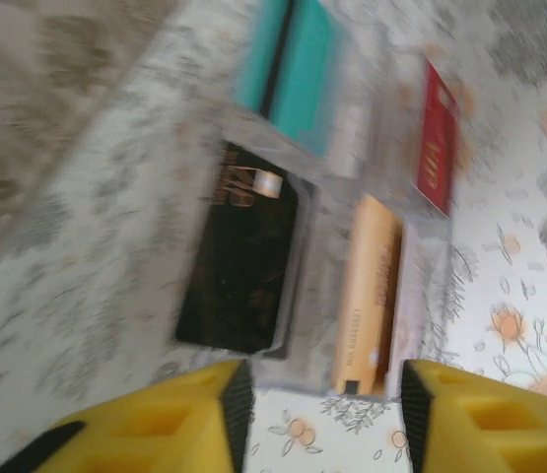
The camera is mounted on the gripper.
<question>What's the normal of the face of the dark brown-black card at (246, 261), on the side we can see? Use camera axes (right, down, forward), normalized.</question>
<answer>[0.45, -0.15, -0.88]</answer>
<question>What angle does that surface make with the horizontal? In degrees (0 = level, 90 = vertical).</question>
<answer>44°.</answer>
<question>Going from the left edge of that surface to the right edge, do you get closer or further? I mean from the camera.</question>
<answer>Further.</answer>
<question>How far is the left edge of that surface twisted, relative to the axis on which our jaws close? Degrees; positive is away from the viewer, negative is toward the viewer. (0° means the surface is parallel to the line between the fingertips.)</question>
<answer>-34</answer>
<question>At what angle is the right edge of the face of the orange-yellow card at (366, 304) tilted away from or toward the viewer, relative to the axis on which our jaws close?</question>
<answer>48° away.</answer>
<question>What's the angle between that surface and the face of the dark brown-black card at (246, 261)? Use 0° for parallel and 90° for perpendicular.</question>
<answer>14°.</answer>
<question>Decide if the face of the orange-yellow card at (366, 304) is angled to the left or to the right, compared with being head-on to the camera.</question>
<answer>Right.</answer>
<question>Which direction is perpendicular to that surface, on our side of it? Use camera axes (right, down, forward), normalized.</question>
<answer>[0.64, -0.06, -0.76]</answer>
